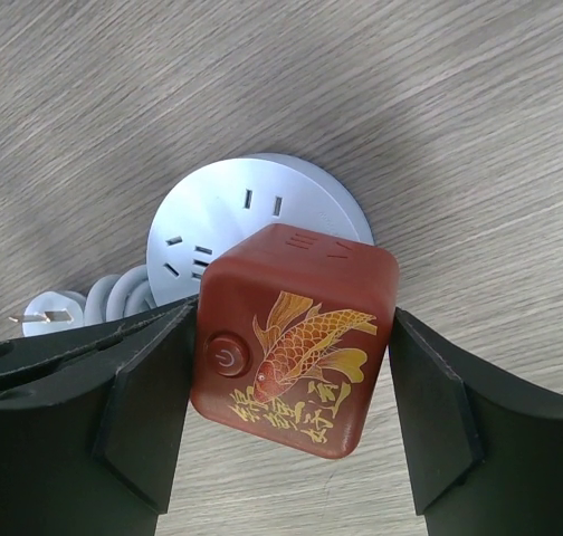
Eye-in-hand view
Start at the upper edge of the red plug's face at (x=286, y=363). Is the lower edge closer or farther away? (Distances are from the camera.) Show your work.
Normal (right, down, forward): [-0.28, 0.27, -0.92]
Result: farther away

